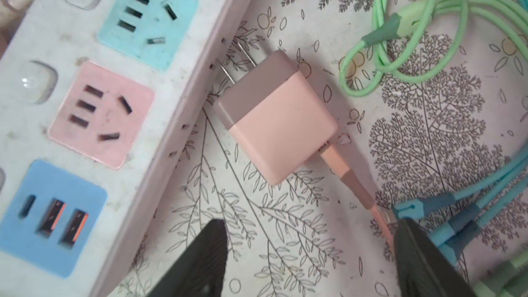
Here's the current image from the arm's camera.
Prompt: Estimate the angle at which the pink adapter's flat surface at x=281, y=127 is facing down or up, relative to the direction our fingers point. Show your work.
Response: Normal (right, down, forward): x=-0.05, y=0.16, z=-0.99
Fingers: x=0.12, y=-0.65, z=0.75
Result: Up by 31°

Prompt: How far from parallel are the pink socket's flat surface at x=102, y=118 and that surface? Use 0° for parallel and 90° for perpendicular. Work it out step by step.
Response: Normal (right, down, forward): x=-0.09, y=0.10, z=-0.99
Other normal: x=-0.05, y=0.16, z=-0.99
Result: 4°

